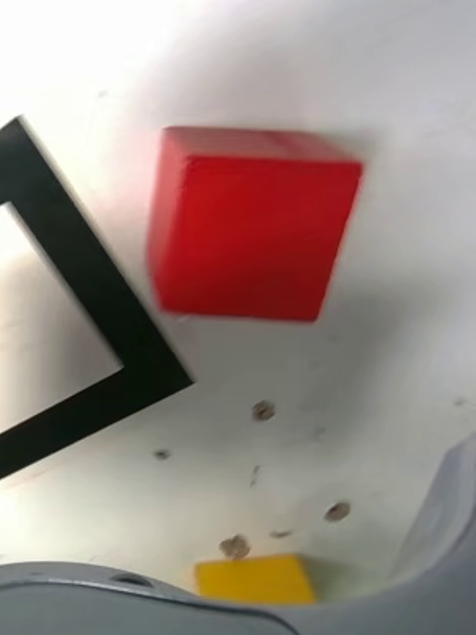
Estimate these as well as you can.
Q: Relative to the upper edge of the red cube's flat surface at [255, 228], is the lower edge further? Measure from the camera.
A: Yes
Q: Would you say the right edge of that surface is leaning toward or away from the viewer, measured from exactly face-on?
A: Away
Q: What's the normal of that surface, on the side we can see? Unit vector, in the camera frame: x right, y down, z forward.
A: (0.20, 0.41, -0.89)
